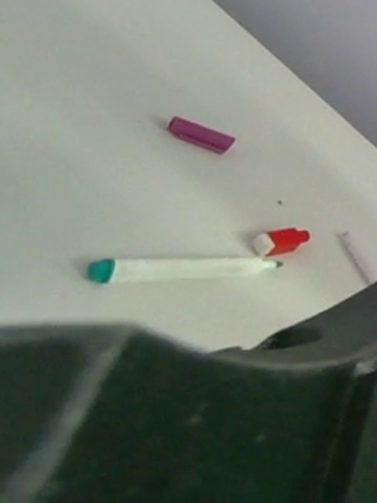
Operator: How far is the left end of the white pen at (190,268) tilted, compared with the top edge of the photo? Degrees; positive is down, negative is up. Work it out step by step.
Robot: Ends: left (87,272); right (280,265)
Result: 2
